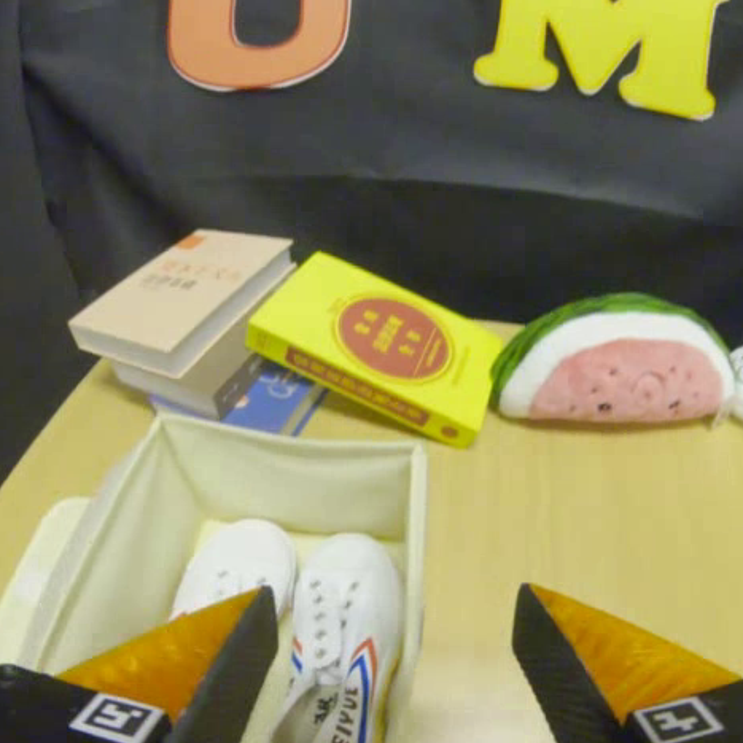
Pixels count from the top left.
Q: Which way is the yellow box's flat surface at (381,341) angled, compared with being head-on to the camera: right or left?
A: Right
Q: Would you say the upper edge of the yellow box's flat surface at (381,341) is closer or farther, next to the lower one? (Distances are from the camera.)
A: Farther
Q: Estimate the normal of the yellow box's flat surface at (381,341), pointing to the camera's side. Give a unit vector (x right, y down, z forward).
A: x=0.27, y=-0.62, z=-0.74
